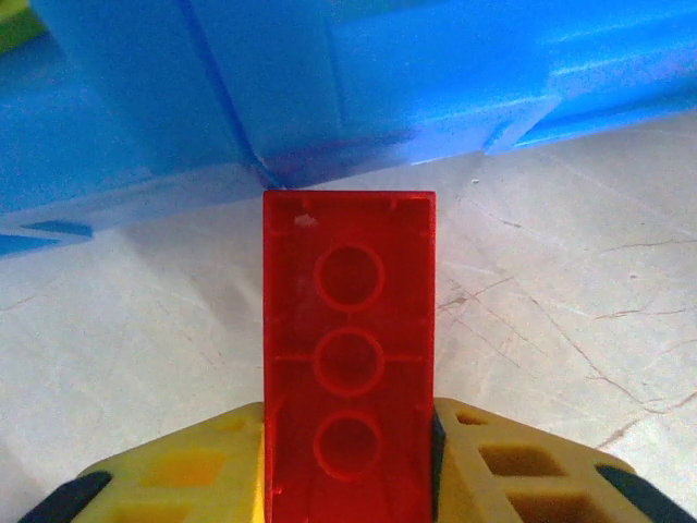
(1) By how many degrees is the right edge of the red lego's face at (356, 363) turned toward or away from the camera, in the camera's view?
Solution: 0°.
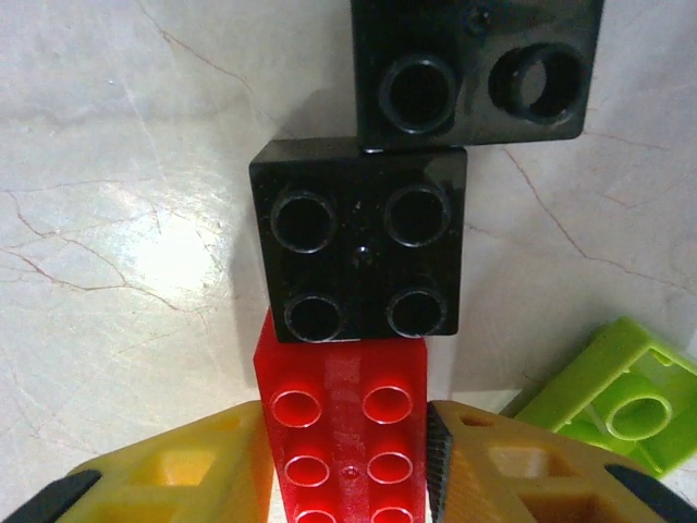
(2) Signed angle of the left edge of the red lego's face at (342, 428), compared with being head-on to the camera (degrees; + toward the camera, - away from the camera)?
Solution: -3
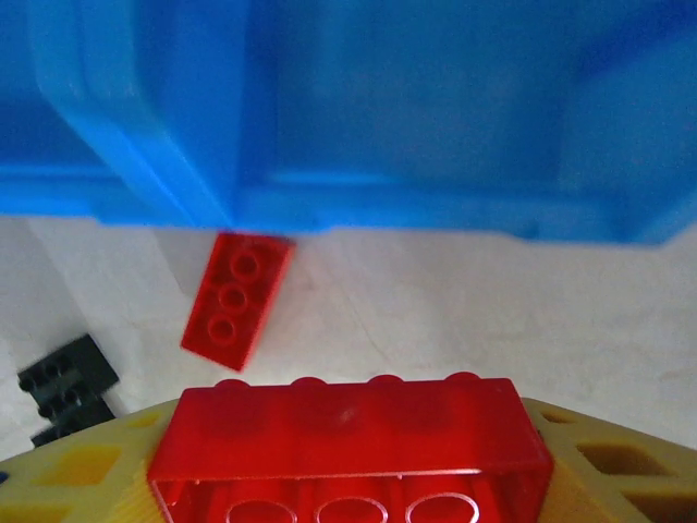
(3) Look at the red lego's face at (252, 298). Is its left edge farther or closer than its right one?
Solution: Farther.
